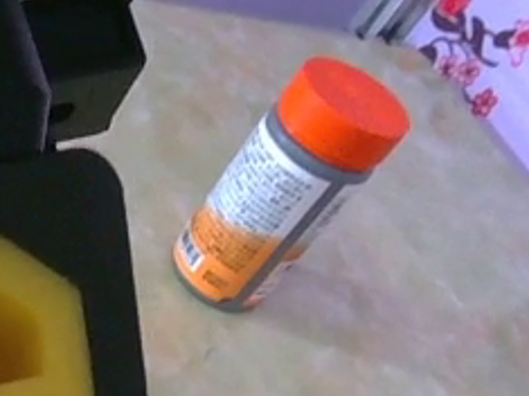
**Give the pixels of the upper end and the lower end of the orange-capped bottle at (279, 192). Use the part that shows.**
(371, 74) and (198, 297)

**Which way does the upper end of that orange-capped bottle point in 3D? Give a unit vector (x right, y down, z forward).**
x=0.52, y=-0.73, z=-0.44

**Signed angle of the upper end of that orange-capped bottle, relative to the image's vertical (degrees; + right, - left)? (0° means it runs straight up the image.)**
38

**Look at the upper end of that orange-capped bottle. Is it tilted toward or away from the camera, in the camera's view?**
toward

